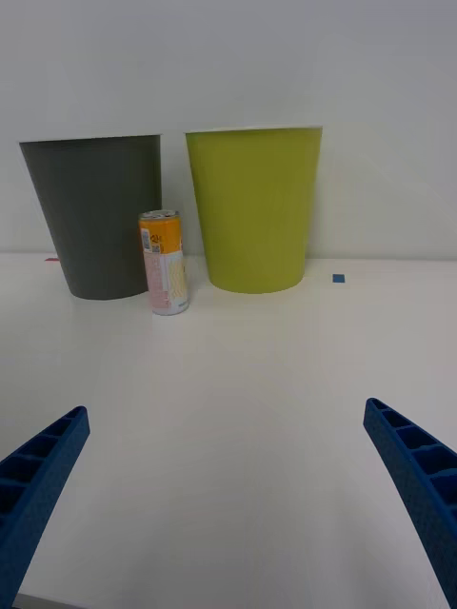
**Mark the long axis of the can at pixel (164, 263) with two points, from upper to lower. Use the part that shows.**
(158, 210) and (170, 314)

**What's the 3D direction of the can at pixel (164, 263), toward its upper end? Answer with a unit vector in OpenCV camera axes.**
[-0.03, -0.91, -0.42]

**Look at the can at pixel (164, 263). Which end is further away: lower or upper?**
the lower end

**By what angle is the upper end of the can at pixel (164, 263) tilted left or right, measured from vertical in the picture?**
left by 6 degrees

